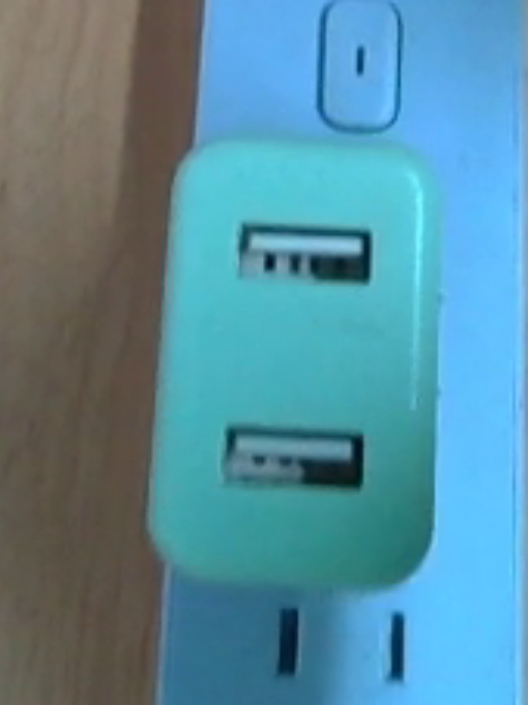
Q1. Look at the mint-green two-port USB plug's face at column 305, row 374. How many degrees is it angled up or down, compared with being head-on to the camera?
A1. Down by 3°

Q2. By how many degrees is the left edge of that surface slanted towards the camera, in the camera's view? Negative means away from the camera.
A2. 0

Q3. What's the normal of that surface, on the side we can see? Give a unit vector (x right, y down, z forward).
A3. [-0.03, 0.03, -1.00]

